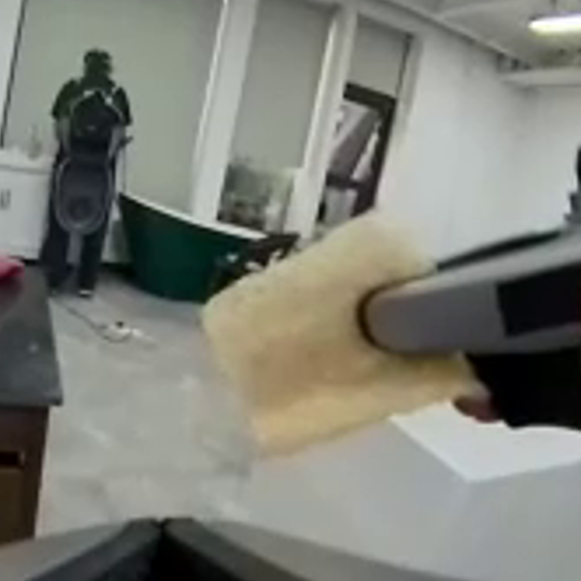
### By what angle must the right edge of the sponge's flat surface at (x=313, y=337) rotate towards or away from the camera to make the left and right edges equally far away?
turn it 2 degrees away from the camera

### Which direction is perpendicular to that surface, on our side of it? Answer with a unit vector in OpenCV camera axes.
(-0.08, -0.01, -1.00)

